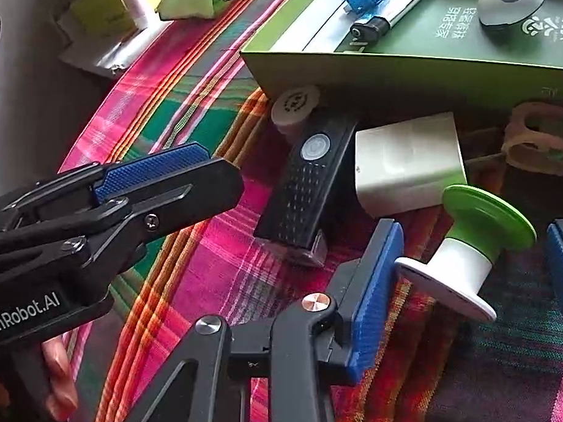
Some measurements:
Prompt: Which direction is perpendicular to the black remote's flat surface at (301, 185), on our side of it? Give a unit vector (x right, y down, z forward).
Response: x=-0.50, y=-0.49, z=-0.72

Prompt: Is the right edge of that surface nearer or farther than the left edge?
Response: nearer

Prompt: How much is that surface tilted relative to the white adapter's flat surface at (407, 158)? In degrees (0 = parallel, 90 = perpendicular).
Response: 2 degrees

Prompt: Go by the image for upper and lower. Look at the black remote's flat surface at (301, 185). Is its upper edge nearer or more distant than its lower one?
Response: more distant

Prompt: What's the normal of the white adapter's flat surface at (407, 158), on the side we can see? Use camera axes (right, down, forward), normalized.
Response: x=-0.50, y=-0.45, z=-0.74

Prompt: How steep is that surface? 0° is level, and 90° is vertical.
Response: 2 degrees

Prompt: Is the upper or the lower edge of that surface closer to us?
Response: lower

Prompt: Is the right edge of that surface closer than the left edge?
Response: yep

